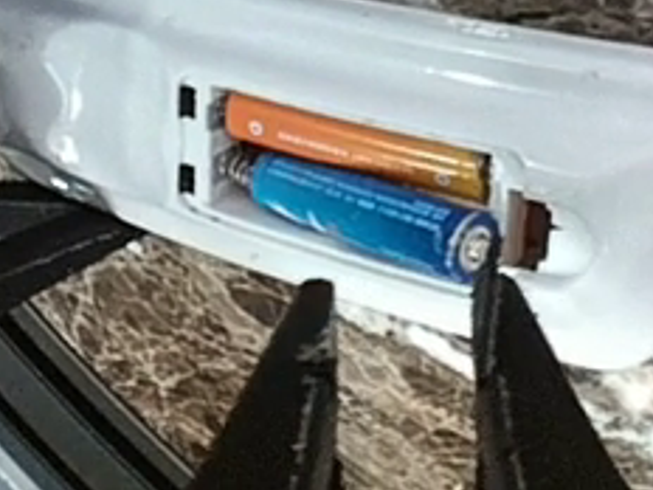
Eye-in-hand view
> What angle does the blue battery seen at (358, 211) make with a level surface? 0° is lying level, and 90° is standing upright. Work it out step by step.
Ends: right (493, 254); left (226, 163)
Axis, left to right (right, down, forward): [0.84, 0.32, -0.45]
Up: [-0.48, 0.43, -0.77]
Result: 4°
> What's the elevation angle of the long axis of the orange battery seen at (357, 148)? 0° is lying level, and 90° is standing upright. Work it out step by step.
Ends: right (492, 180); left (223, 112)
Axis, left to right (right, down, forward): [0.89, 0.27, -0.37]
Up: [-0.48, 0.43, -0.77]
Result: 1°
